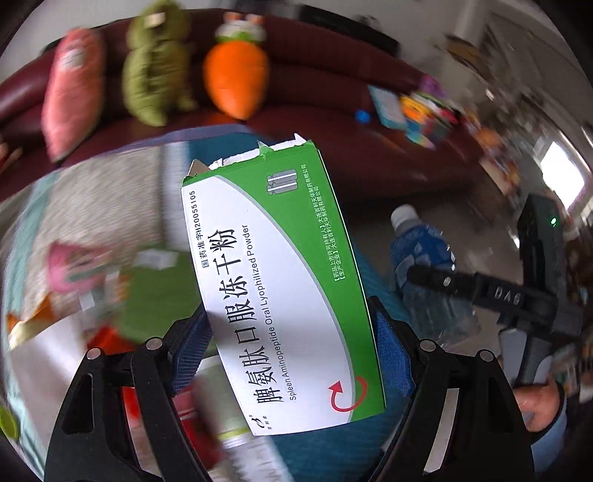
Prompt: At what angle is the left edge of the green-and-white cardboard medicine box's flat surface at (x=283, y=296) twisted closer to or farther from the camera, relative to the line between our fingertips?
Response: 5 degrees farther.

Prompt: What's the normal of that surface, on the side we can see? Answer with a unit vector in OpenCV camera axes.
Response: x=-0.04, y=-0.08, z=-1.00

